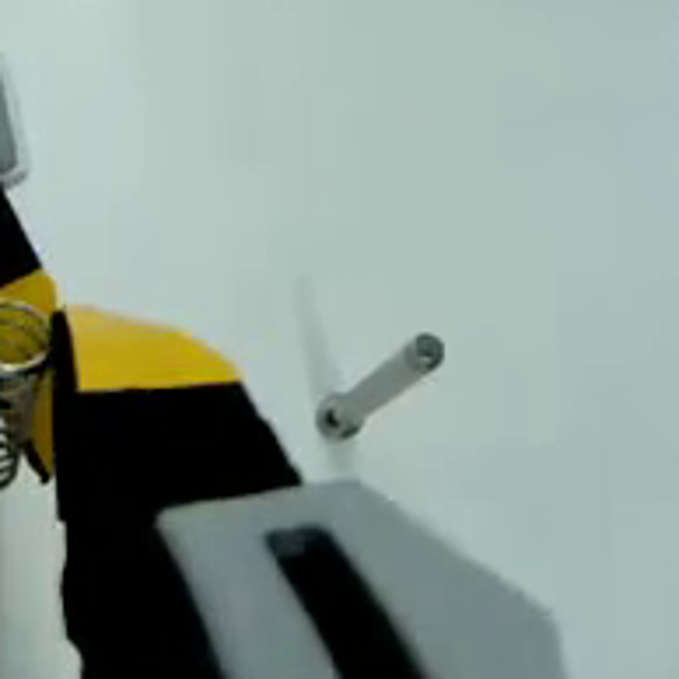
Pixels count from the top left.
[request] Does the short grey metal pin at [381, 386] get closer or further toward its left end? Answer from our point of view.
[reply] Further.
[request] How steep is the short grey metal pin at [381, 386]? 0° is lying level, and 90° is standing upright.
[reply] 89 degrees.
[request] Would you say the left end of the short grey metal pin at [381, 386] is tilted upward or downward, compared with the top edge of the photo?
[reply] Down.
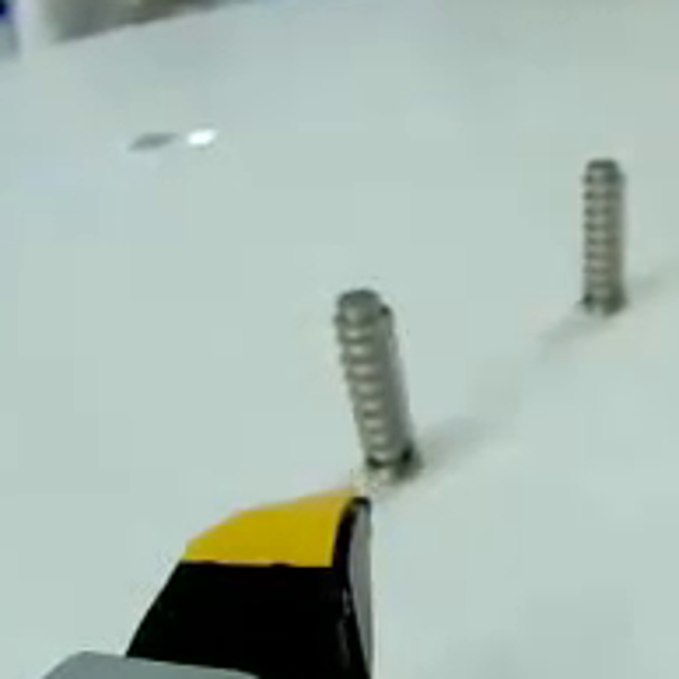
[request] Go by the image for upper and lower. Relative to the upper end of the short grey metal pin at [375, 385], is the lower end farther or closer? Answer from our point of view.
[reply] Farther.
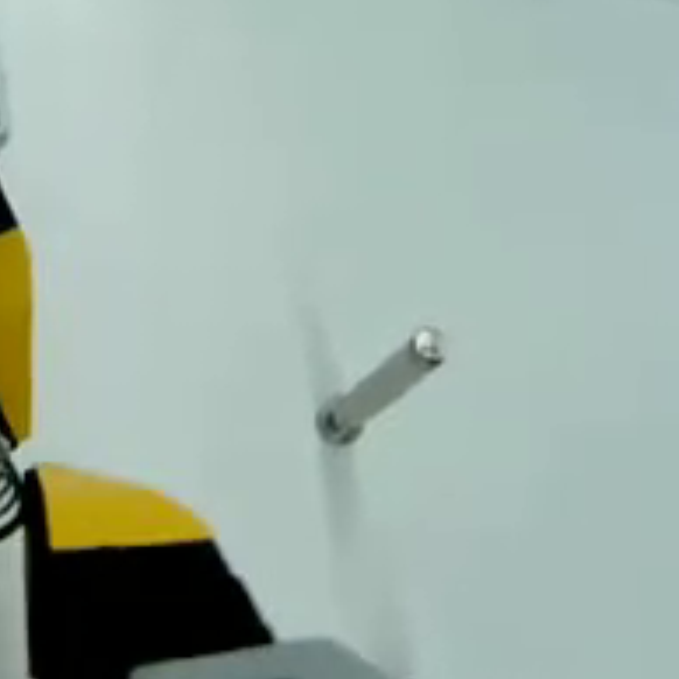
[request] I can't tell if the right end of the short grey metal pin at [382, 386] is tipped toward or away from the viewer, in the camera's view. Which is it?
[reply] Toward.
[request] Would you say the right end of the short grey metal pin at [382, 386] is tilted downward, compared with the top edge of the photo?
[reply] No.
